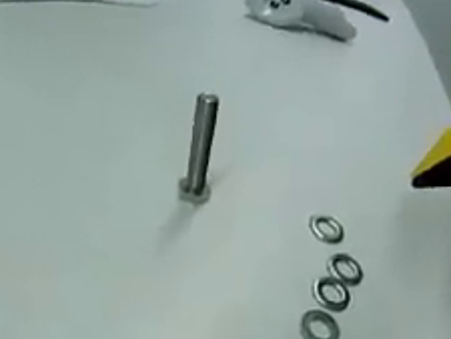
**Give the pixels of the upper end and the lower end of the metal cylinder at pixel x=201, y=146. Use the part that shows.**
x=209, y=94 and x=191, y=200

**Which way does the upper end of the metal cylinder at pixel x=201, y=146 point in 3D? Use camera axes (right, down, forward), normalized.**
[0.20, -0.77, -0.61]

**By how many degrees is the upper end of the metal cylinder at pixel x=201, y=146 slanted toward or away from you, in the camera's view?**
36 degrees toward

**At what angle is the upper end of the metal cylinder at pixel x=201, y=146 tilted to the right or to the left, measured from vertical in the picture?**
10 degrees right

